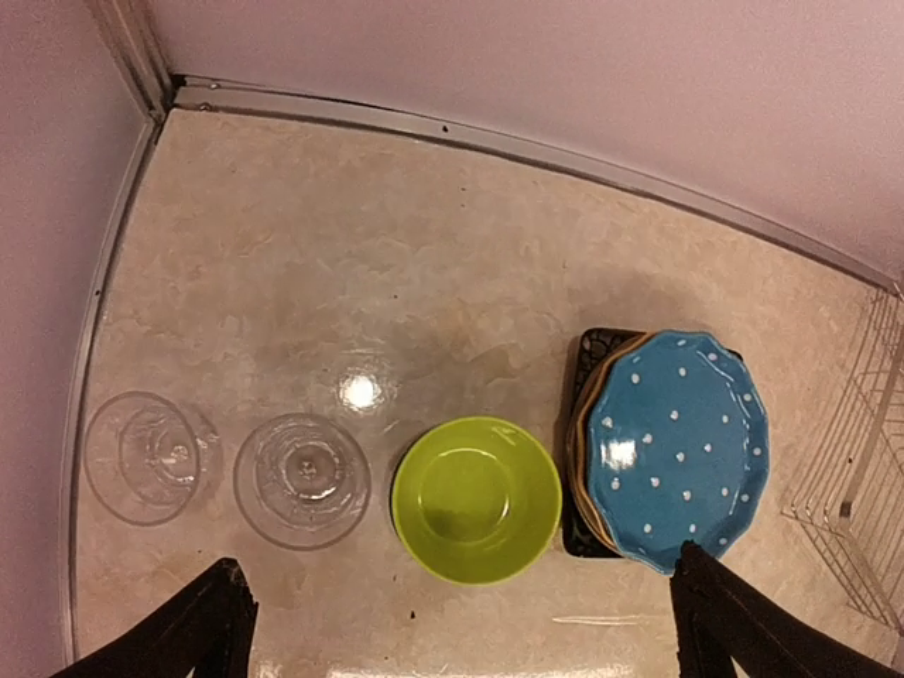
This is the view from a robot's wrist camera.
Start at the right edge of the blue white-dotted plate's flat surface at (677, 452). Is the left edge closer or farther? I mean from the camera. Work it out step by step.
Normal (right, down, forward): [0.24, -0.20, -0.95]
Result: closer
